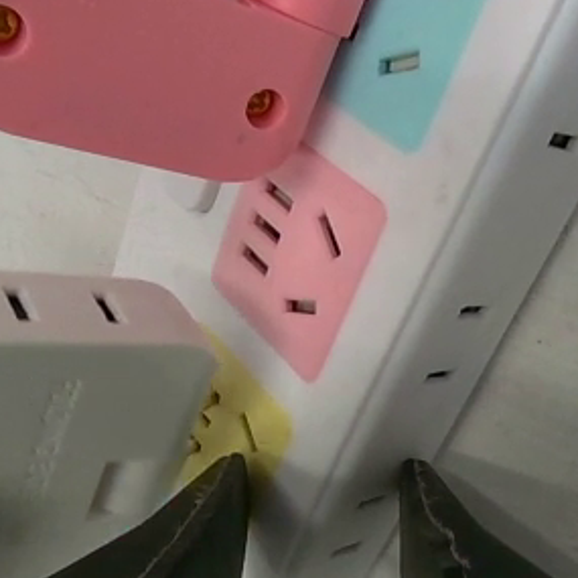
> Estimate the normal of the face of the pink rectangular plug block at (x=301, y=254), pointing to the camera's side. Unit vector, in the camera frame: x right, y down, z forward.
x=-0.73, y=0.04, z=-0.68
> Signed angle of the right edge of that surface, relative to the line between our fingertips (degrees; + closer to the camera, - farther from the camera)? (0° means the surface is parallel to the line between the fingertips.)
42
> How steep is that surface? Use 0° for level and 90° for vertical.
2 deg
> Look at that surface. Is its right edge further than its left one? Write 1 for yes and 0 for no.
0
